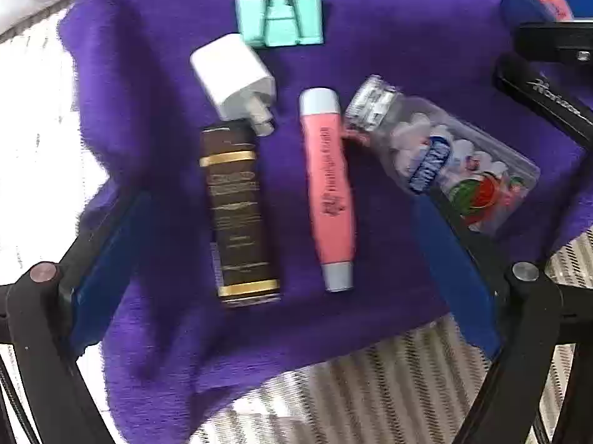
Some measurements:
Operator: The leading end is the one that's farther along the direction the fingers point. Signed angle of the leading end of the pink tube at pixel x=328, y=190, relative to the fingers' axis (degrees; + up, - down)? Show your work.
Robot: Ends: upper x=317, y=87; lower x=338, y=292
Axis, lower to upper (right, down, forward): [-0.07, -0.98, 0.17]
Fingers: [-0.04, -0.58, 0.82]
Result: 45
